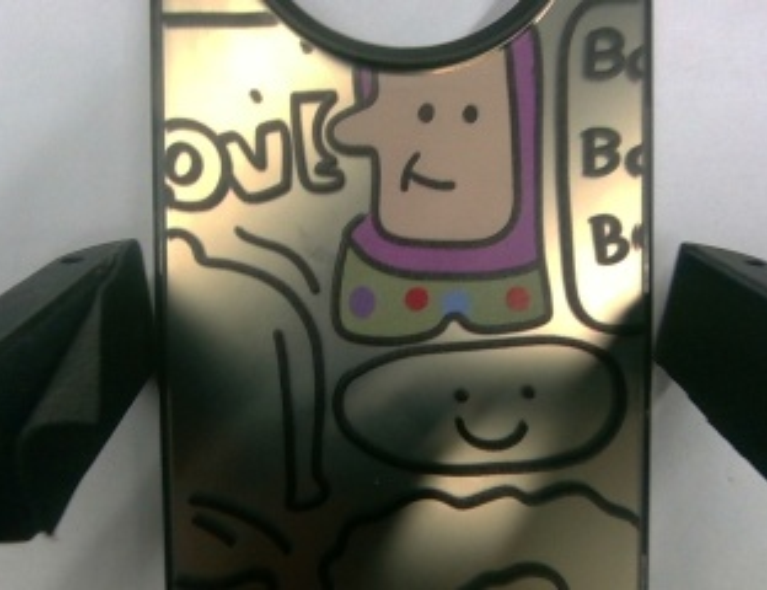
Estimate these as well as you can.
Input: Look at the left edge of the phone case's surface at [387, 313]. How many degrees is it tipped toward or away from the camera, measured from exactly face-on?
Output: 2° toward.
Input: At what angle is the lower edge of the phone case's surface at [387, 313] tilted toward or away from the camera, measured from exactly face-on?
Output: 4° away.
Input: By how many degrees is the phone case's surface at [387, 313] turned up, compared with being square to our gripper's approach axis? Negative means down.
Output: 15
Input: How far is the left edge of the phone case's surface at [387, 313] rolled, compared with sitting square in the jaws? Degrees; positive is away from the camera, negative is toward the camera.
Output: -2
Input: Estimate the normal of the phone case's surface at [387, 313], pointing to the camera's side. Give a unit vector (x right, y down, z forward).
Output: [0.03, 0.04, -1.00]
